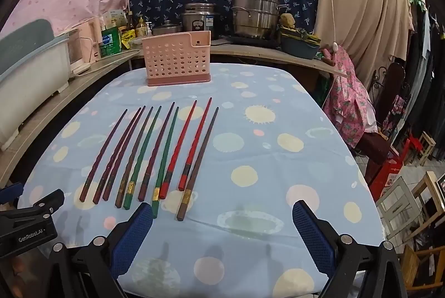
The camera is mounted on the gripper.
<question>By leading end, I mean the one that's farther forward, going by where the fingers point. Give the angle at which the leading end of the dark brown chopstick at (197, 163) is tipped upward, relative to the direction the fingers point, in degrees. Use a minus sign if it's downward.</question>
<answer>30</answer>
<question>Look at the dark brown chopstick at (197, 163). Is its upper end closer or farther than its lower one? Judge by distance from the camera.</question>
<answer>Farther</answer>
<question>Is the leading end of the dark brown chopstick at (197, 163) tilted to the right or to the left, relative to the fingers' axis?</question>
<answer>Right</answer>
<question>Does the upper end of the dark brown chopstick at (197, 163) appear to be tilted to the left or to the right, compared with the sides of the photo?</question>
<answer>Right</answer>
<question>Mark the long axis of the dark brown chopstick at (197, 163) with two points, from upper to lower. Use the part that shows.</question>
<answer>(218, 107) and (179, 220)</answer>
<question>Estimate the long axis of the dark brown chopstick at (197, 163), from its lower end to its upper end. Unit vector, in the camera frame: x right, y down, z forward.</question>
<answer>x=0.15, y=-0.66, z=0.73</answer>
